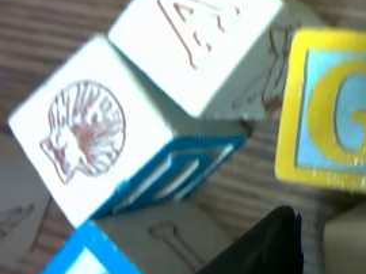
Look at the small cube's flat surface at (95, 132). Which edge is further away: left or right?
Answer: left
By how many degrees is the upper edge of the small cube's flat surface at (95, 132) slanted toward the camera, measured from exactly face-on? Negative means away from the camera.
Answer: -2
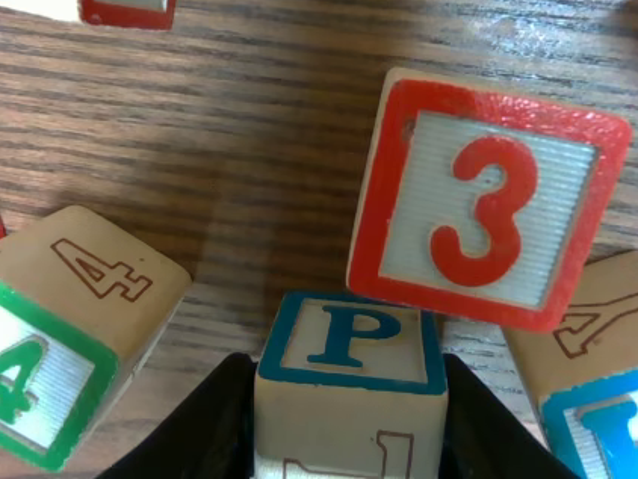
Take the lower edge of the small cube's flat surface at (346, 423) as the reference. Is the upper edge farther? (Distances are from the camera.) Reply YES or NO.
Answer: NO
